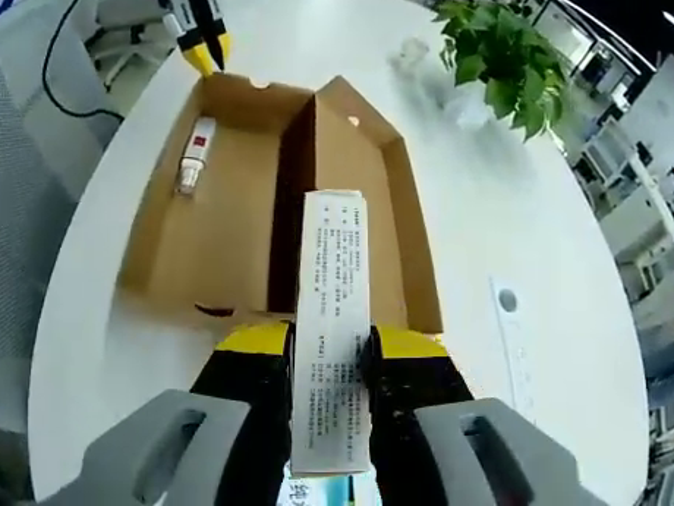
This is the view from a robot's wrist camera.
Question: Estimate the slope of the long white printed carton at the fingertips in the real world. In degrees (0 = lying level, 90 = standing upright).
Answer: 4 deg

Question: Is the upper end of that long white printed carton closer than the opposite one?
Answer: Nope

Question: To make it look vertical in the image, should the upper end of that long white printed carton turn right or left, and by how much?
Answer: Turn it 1 deg left

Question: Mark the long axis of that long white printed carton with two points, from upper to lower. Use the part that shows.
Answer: (334, 191) and (330, 477)

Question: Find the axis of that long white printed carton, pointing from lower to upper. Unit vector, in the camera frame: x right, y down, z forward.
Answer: [0.01, -0.92, 0.39]

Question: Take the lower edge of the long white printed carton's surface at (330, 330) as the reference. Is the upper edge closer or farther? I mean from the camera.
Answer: Farther

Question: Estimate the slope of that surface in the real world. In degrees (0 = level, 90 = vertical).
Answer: 12 deg

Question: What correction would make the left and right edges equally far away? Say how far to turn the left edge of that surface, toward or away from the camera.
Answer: Turn it 8 deg away from the camera

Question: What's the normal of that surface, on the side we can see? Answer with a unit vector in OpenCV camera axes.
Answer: [0.15, -0.39, -0.91]

